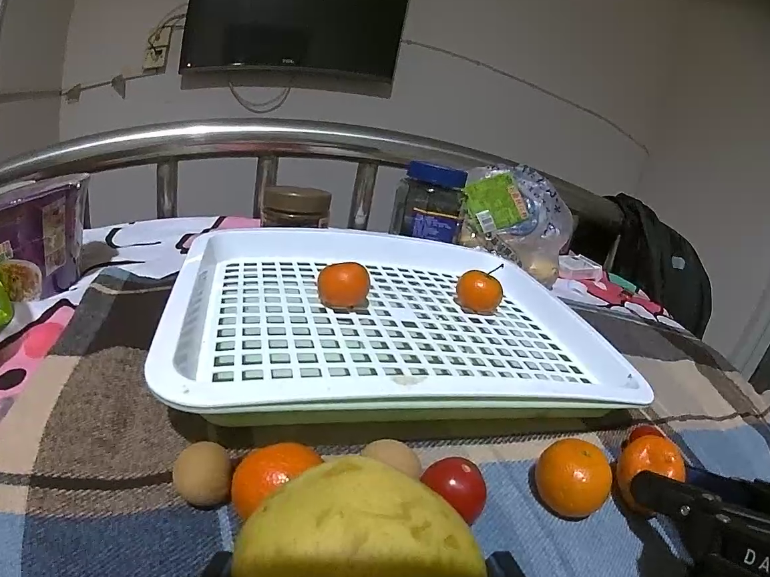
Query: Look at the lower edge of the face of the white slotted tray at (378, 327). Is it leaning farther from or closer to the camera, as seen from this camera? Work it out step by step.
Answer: Normal (right, down, forward): (0.19, -0.91, -0.37)
Result: Closer to the camera.
